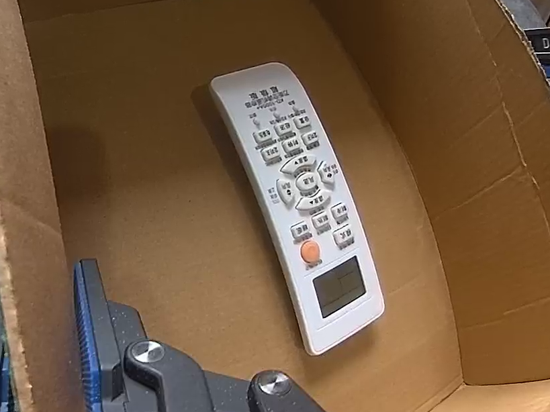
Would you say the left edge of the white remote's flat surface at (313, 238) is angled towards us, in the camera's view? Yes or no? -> Yes.
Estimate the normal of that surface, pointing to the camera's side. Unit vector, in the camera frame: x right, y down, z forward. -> x=0.43, y=-0.19, z=-0.88
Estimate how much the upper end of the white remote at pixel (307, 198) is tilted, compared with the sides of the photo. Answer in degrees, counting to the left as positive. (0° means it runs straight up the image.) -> 21
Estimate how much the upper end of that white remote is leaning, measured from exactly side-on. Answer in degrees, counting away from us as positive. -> 0
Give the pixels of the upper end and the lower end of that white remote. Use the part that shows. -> (243, 62) and (352, 341)
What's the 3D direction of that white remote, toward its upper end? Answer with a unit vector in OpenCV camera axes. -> x=-0.39, y=-0.92, z=0.01
